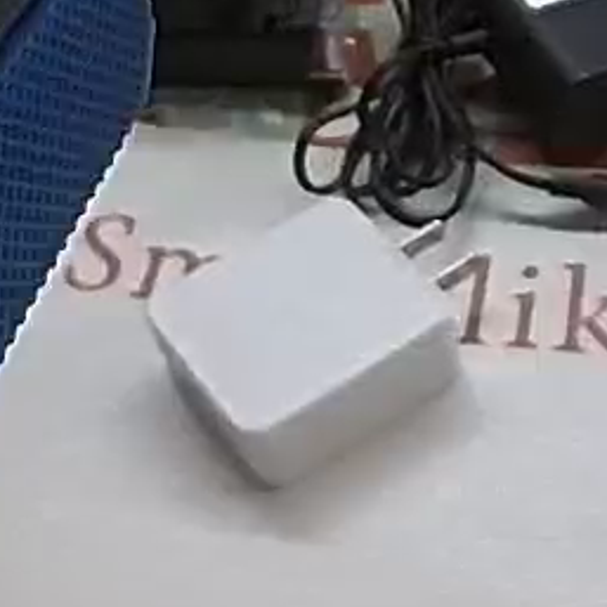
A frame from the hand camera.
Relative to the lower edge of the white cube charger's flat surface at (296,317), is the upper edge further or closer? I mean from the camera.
further
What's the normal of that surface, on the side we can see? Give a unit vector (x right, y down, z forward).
x=-0.16, y=-0.60, z=-0.79
